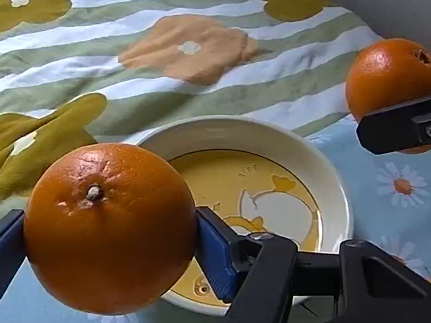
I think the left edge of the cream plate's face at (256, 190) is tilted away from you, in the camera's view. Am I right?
no
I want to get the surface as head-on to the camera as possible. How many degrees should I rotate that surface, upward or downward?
turn it down by 40 deg
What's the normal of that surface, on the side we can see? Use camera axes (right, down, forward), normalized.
x=0.07, y=-0.69, z=-0.72
